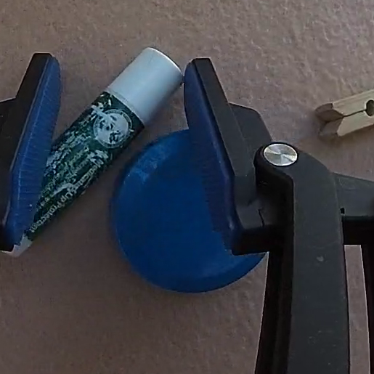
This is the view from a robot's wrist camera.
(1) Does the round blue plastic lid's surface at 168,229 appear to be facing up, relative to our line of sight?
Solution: nope
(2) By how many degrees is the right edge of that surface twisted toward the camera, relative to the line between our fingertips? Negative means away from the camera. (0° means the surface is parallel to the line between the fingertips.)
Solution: -2
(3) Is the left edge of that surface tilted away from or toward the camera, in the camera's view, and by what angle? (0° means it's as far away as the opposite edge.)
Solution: toward by 9 deg
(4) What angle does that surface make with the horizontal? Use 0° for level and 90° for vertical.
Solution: 7 deg
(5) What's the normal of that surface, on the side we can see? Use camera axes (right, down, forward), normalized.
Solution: [0.19, 0.11, -0.98]
